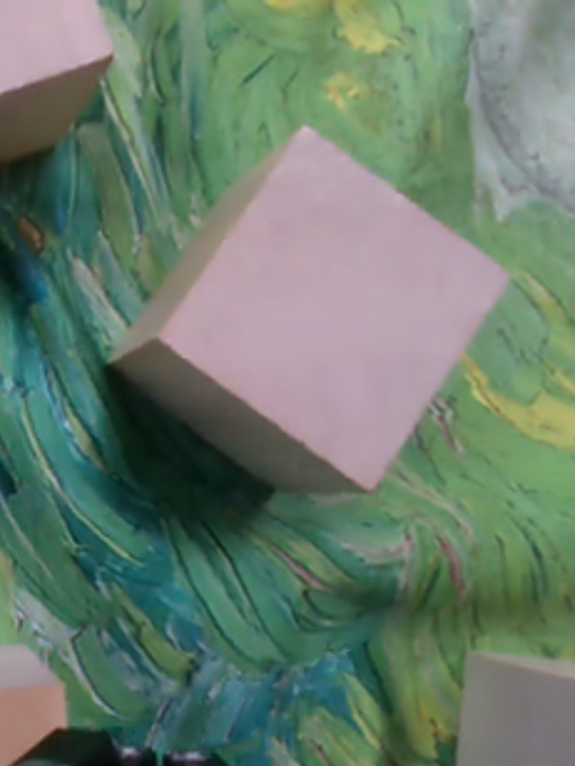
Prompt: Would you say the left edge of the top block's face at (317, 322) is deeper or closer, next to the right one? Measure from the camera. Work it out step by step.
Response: Normal (right, down, forward): [0.35, -0.10, -0.93]
Result: closer

